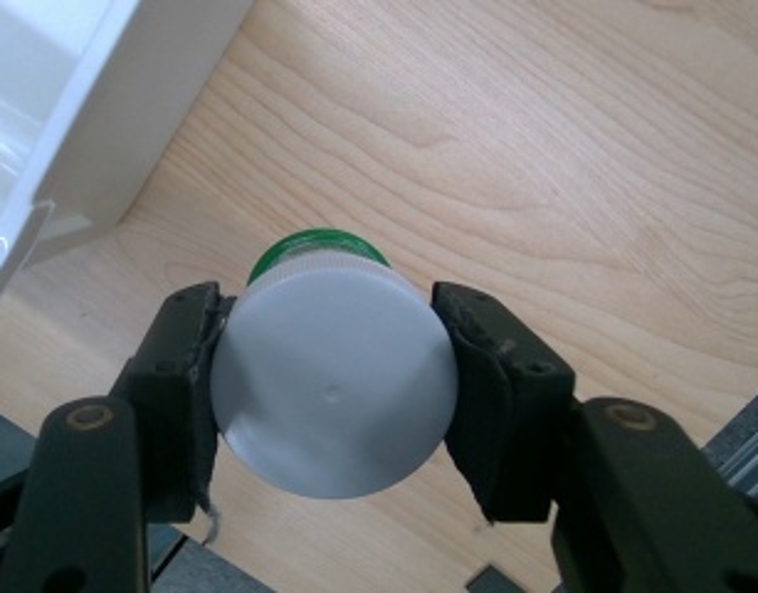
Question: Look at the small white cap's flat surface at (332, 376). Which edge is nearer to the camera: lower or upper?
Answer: upper

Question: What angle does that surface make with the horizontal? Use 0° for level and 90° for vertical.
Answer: 6 deg

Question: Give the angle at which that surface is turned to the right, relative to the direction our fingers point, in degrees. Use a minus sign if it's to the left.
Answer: -2

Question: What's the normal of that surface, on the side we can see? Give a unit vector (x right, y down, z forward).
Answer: [0.15, 0.17, -0.98]

